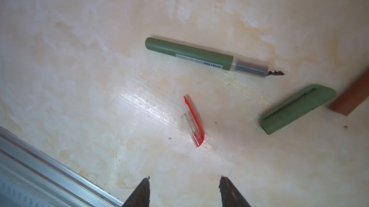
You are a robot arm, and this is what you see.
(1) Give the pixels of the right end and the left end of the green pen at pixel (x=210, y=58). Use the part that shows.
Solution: (x=283, y=76) and (x=145, y=42)
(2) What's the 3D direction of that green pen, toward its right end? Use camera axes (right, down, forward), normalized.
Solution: (0.96, 0.26, -0.11)
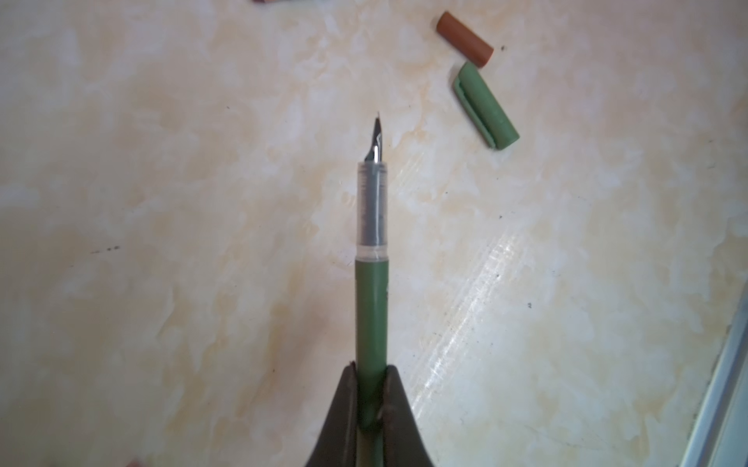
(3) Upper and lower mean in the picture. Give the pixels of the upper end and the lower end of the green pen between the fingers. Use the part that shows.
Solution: (x=374, y=116) and (x=369, y=466)
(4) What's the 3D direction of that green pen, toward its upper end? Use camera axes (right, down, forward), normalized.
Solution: (0.01, -1.00, 0.03)
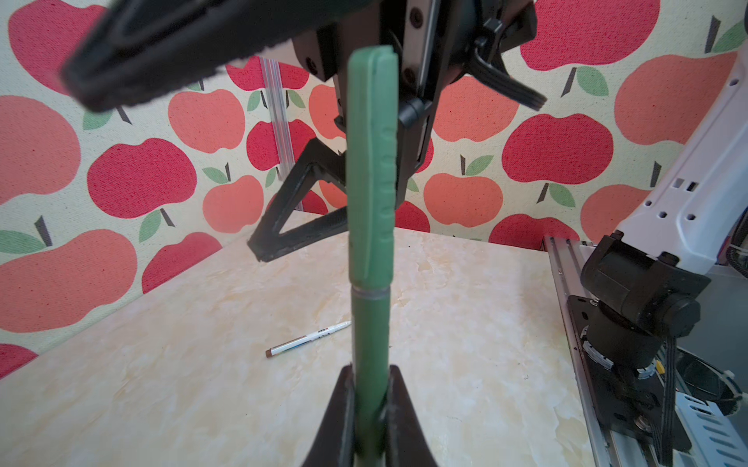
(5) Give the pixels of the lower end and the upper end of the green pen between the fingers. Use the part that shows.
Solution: (x=372, y=465) and (x=368, y=46)
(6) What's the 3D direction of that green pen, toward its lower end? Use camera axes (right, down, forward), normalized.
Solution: (0.00, 0.96, 0.28)
